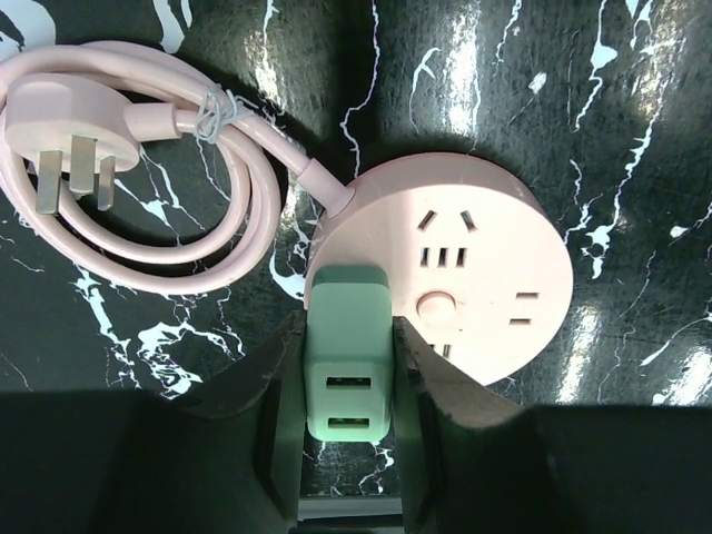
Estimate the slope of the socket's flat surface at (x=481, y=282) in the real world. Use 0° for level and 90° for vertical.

1 degree.

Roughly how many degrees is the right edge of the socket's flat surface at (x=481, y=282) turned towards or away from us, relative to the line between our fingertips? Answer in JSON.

{"direction": "towards", "degrees": 1}

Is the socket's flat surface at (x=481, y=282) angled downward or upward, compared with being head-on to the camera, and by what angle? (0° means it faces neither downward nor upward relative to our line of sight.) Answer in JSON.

{"direction": "down", "degrees": 36}

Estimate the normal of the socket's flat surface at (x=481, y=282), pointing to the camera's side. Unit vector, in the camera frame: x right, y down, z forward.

[-0.03, 0.54, -0.84]

